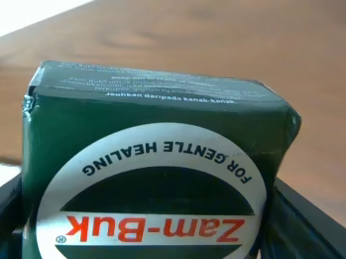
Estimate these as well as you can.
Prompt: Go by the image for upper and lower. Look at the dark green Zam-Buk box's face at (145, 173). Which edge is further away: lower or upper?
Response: lower

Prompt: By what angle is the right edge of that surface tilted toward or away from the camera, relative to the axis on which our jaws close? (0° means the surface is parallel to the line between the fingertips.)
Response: 6° away

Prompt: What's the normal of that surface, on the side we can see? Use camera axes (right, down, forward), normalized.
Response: [0.17, 0.41, -0.90]

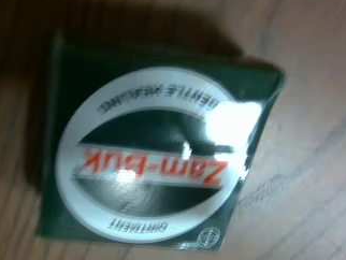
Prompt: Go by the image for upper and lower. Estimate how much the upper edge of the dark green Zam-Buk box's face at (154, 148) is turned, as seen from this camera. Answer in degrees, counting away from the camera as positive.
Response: -23

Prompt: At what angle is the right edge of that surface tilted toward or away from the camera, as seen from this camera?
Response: 14° away

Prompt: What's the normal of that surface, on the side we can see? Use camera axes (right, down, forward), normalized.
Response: [0.26, 0.34, -0.90]

